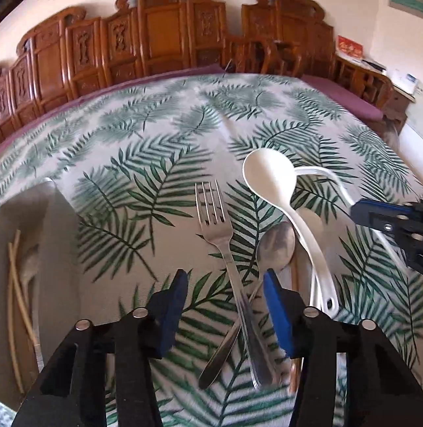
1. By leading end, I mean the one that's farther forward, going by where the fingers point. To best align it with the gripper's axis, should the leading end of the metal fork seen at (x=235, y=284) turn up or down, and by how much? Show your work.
Ends: upper (x=203, y=180); lower (x=269, y=386)
Axis, lower to upper (right, down, forward): (-0.23, -0.78, 0.58)
Fingers: (0.06, -0.22, 0.97)
Result: turn it 41° down
